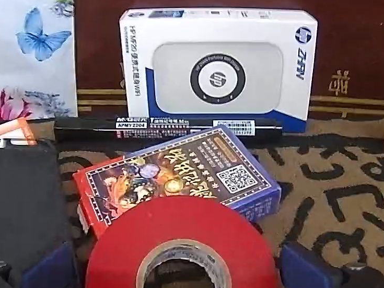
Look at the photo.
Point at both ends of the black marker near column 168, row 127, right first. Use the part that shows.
column 282, row 127 and column 53, row 128
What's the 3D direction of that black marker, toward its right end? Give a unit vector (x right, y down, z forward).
x=1.00, y=0.00, z=-0.03
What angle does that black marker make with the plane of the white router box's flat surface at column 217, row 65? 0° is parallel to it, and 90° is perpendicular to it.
1°
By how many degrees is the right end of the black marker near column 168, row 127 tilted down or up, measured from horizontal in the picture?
0°
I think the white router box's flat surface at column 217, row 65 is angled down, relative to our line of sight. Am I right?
Yes
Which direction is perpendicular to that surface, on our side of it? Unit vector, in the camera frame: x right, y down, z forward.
x=-0.01, y=0.46, z=-0.89
